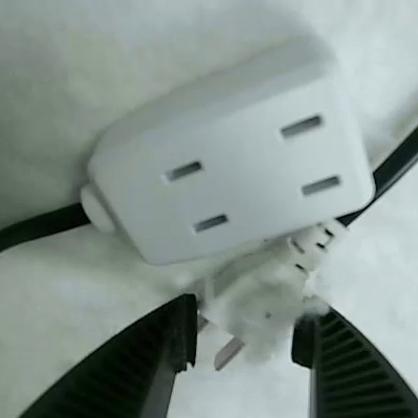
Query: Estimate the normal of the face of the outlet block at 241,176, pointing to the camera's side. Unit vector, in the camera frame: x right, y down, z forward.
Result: (-0.07, 0.54, -0.84)
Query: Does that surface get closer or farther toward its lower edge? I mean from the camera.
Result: farther
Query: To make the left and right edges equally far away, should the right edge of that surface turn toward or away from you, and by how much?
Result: turn it away from me by 1 degree
